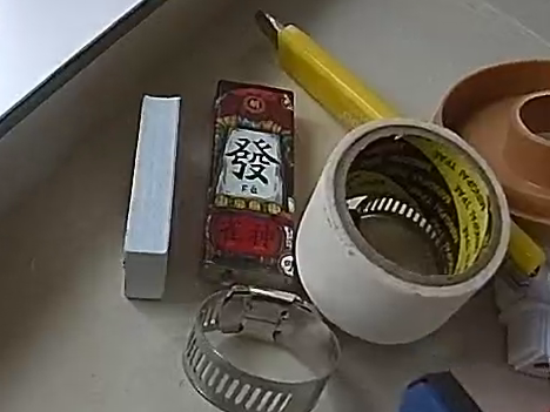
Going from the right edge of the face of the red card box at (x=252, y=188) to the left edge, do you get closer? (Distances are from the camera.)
yes

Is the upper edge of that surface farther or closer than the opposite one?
farther

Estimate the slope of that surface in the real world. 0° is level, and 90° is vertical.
4°

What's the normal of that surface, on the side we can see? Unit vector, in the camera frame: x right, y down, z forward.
[0.22, -0.56, -0.80]

